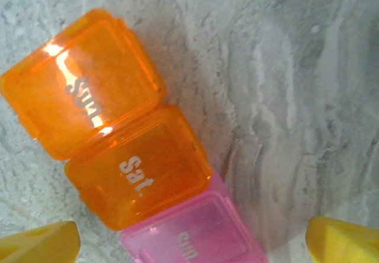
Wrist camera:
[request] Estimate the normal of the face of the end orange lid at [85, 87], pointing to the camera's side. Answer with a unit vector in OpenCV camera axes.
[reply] (0.03, 0.25, -0.97)
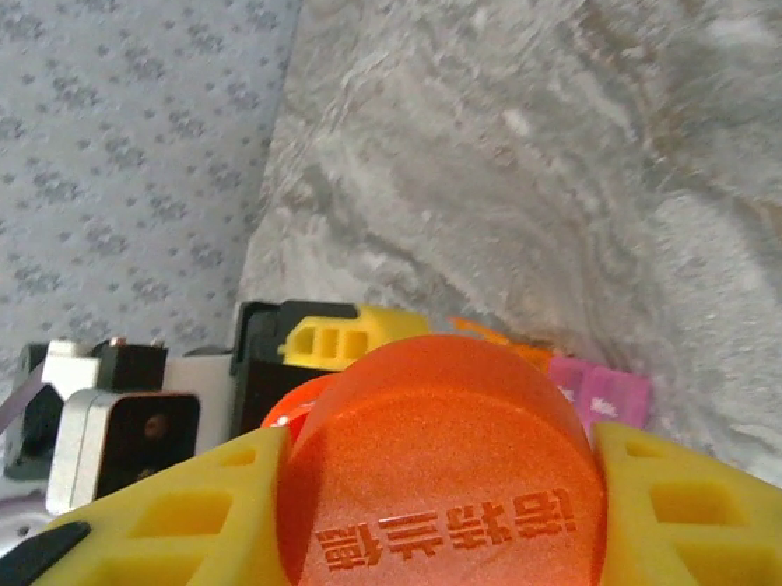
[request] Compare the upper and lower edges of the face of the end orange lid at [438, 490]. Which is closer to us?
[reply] Upper
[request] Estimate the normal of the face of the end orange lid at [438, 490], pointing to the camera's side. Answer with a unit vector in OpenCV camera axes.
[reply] (-0.10, 0.26, -0.96)
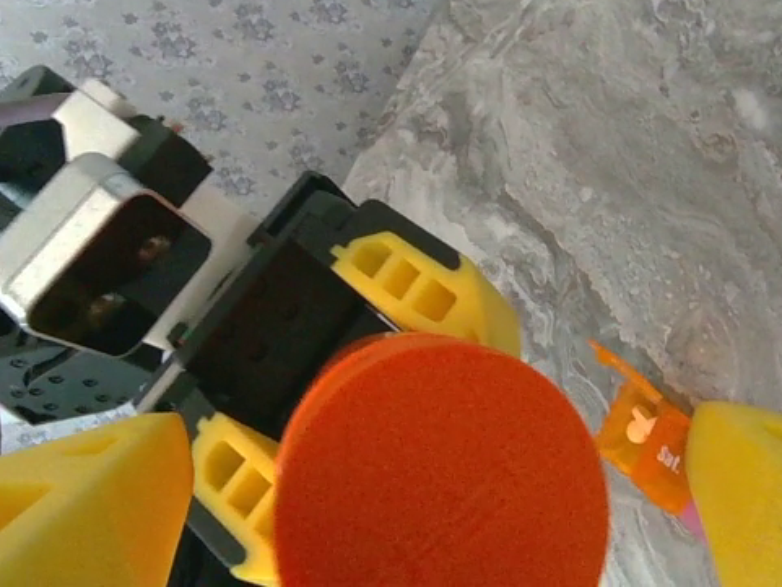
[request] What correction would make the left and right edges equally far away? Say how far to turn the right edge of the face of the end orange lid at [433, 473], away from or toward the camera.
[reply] Turn it 7° toward the camera
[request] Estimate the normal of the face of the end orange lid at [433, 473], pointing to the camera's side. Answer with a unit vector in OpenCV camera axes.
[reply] (0.06, -0.13, -0.99)
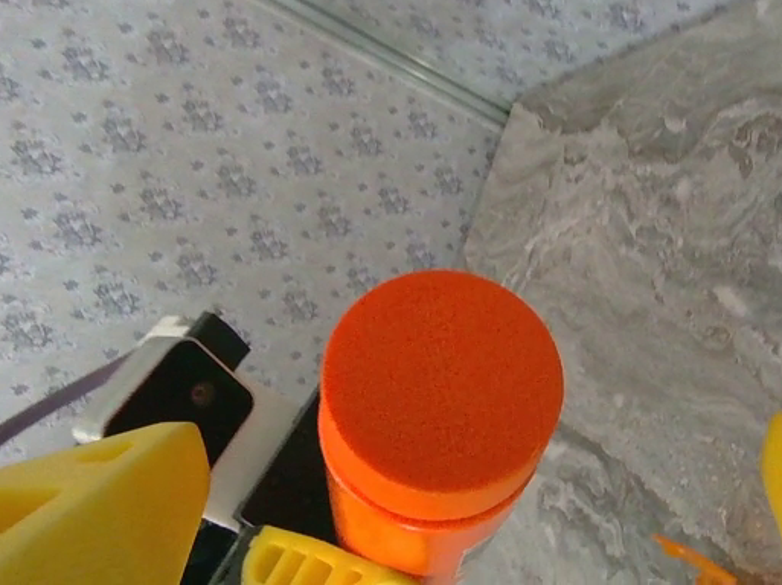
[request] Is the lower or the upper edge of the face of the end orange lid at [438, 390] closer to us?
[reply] Lower
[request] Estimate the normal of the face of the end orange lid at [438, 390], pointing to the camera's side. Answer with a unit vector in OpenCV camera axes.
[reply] (-0.03, -0.43, -0.90)
